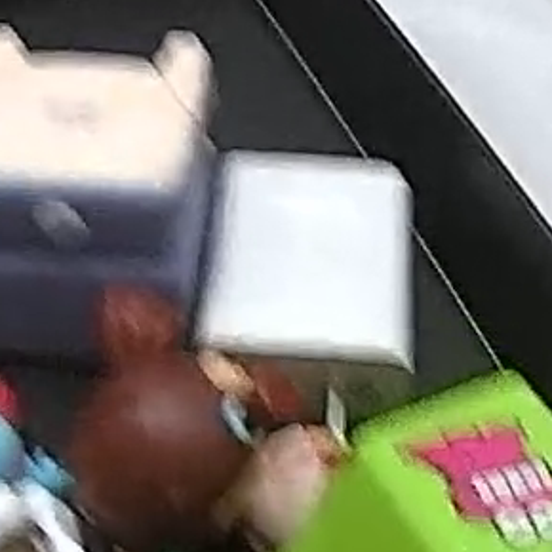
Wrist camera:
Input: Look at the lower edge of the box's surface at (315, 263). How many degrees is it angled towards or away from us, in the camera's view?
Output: Towards us by 46°.
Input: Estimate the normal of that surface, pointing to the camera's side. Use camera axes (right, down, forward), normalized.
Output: [0.08, -0.71, -0.70]
